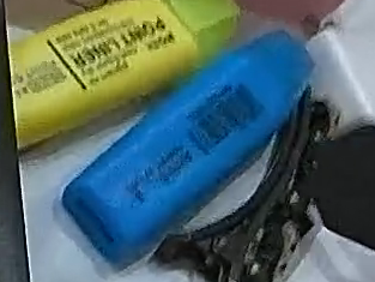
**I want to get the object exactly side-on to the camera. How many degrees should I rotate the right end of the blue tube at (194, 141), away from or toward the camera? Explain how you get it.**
Ends: right (300, 42); left (85, 236)
Axis, left to right (right, down, forward): (0.53, -0.46, 0.71)
Result: turn it toward the camera by 48°

